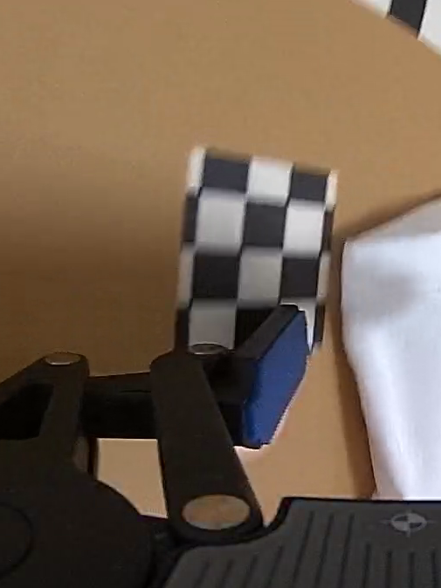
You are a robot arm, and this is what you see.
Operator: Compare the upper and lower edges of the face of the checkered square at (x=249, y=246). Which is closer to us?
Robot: The upper edge
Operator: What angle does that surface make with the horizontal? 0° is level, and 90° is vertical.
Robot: 1 degree
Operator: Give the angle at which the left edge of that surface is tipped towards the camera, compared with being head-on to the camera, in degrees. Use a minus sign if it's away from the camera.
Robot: 38
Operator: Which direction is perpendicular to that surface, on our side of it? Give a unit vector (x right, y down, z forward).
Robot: (0.58, 0.18, -0.79)
